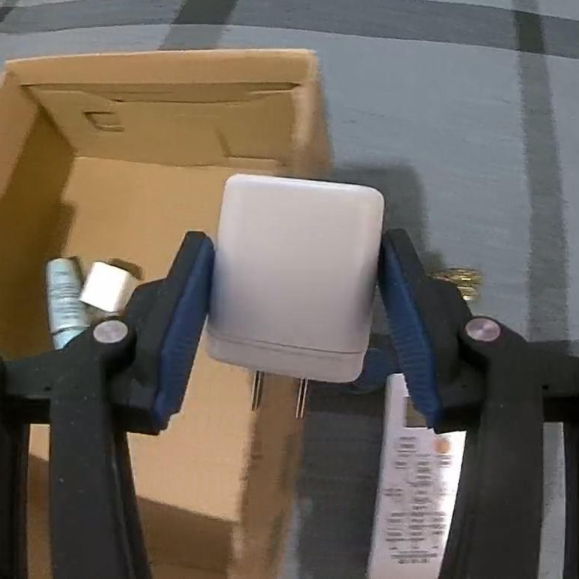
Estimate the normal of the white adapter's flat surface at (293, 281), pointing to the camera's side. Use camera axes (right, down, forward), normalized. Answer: [-0.14, 0.07, -0.99]
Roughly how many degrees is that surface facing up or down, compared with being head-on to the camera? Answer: down by 3 degrees
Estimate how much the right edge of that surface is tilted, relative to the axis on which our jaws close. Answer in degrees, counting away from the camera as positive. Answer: -7
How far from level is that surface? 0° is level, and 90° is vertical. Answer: 18 degrees
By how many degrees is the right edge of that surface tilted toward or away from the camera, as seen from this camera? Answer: toward the camera by 8 degrees
